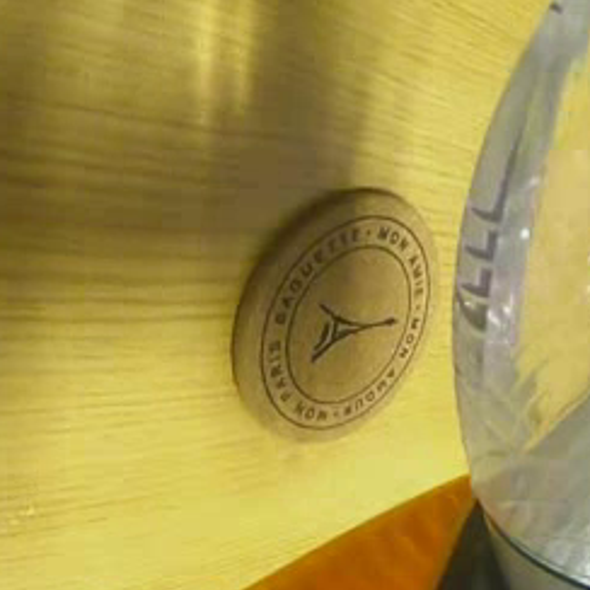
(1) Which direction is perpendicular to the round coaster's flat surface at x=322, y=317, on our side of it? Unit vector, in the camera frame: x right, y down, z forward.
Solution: (0.65, 0.26, -0.71)
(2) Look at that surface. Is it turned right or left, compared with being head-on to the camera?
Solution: Right
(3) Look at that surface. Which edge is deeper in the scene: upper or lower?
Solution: The lower edge
